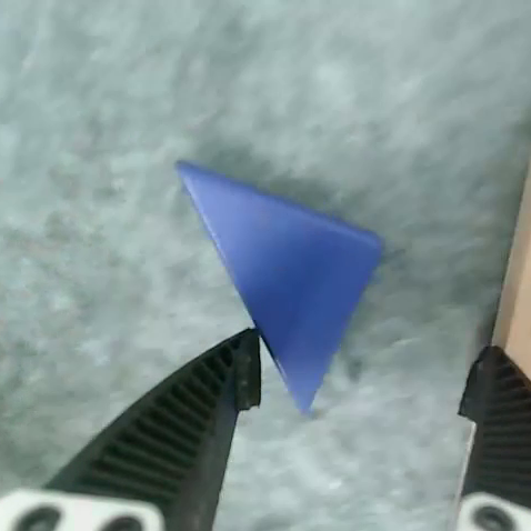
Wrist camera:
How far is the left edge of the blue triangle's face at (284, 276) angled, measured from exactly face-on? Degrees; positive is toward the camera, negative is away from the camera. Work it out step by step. Normal (right, down, forward): [-0.04, 0.30, -0.95]
Result: 0
